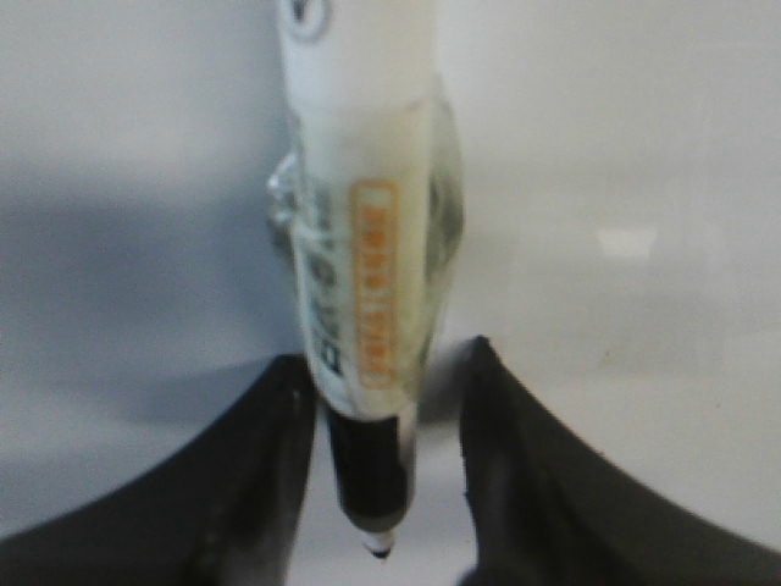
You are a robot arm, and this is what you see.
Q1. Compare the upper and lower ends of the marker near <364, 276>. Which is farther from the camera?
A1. lower

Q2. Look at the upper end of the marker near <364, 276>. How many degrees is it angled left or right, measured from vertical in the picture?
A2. left by 2 degrees

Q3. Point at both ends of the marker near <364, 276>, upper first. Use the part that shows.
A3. <354, 0> and <374, 557>

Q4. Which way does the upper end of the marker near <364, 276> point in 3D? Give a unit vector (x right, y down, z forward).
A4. [0.00, -0.81, -0.59]

